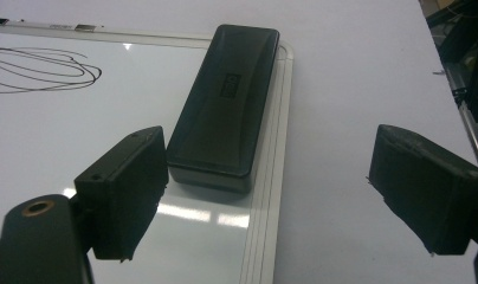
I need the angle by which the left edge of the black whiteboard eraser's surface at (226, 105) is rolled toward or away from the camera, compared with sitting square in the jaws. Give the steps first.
Normal (right, down, forward): (-0.05, -0.52, -0.85)
Line between the fingertips: (1.00, 0.01, -0.04)
Result: away by 1 degree
